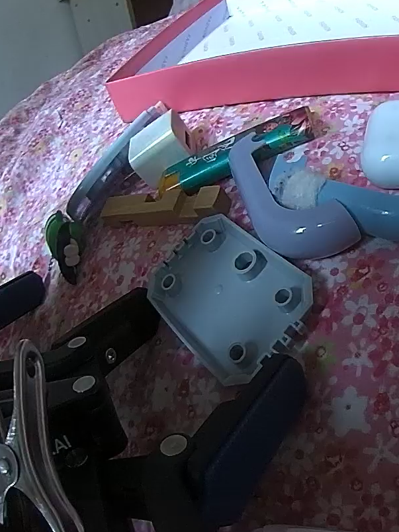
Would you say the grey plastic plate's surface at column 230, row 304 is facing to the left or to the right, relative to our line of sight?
Left
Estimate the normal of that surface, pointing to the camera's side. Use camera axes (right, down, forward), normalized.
[-0.54, -0.52, -0.67]
